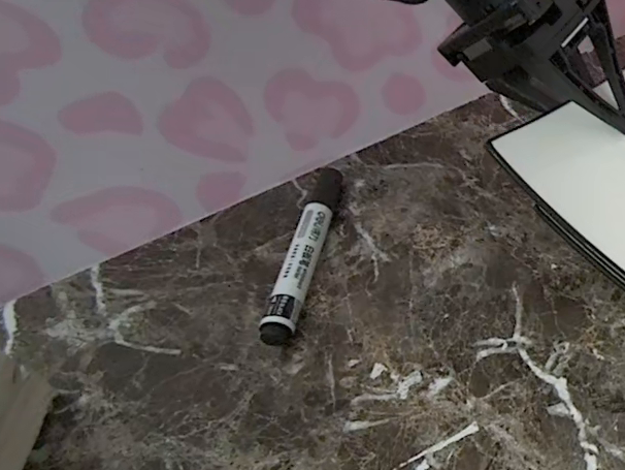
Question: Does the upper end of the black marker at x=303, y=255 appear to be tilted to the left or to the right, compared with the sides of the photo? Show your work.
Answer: Ends: upper x=335, y=169; lower x=270, y=345
Result: To the right.

